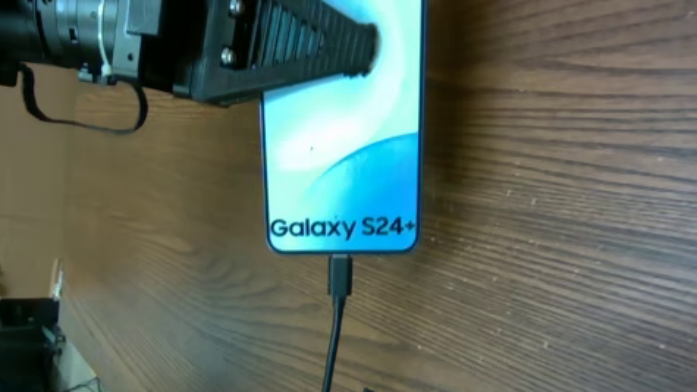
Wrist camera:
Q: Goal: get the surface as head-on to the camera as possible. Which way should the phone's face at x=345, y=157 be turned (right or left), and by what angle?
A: Turn it right by 7 deg
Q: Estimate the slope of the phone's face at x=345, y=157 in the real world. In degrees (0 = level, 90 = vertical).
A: 36 deg
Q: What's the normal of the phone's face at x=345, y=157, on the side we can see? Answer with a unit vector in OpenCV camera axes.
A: (-0.12, 0.08, -0.99)
